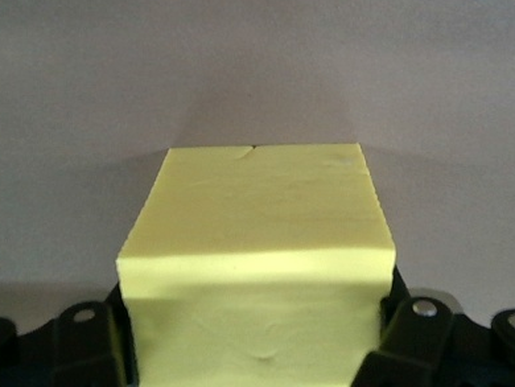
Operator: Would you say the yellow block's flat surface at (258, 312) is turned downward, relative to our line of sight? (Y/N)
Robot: Y
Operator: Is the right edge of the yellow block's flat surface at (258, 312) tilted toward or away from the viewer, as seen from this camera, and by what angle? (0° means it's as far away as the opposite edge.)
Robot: toward by 1°
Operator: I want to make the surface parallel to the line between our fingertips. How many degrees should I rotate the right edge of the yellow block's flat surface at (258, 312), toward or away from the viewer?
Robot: turn it toward the viewer by 3°
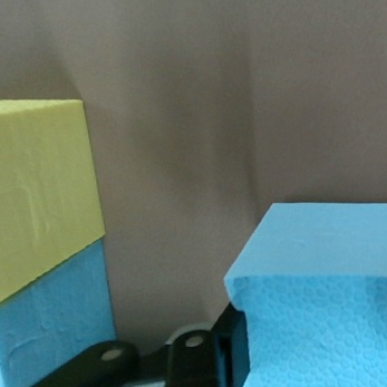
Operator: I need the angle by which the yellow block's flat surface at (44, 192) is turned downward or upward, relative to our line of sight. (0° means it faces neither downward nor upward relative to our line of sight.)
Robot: down by 3°
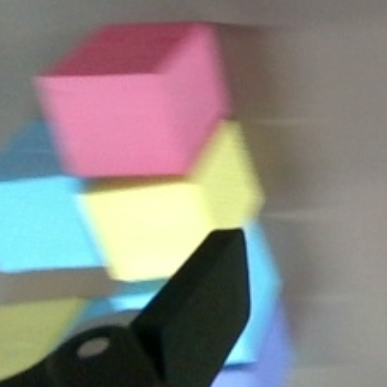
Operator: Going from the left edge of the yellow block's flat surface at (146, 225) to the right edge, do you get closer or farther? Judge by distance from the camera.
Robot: closer
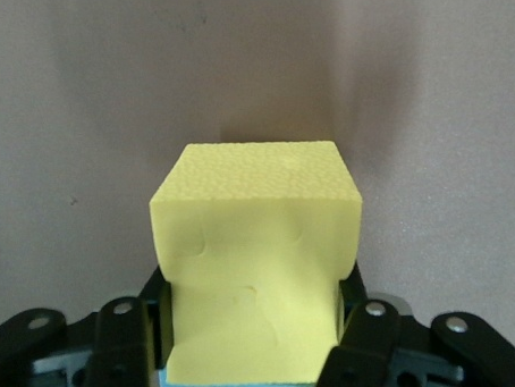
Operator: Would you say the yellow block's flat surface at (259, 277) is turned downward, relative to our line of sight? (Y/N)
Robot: Y
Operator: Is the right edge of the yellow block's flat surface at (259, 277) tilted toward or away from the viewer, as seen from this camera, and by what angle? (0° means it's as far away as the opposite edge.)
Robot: toward by 7°
